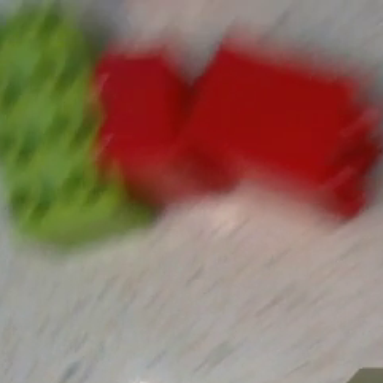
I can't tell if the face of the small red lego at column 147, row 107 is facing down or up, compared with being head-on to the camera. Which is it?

up

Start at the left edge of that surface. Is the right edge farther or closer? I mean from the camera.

closer

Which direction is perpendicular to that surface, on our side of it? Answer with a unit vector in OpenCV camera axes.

x=-0.45, y=-0.29, z=-0.84

